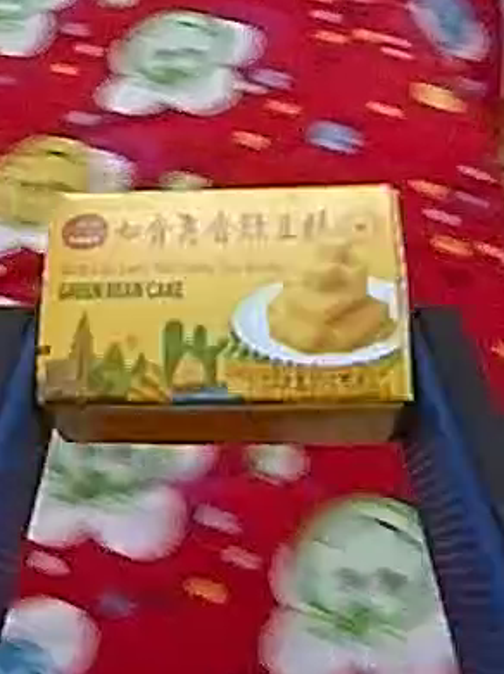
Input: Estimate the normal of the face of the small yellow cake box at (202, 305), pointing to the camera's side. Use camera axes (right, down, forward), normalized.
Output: [-0.07, -0.45, -0.89]
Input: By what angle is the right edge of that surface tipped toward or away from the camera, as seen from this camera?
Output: toward the camera by 7 degrees
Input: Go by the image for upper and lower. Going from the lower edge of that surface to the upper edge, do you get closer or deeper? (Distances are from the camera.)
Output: deeper
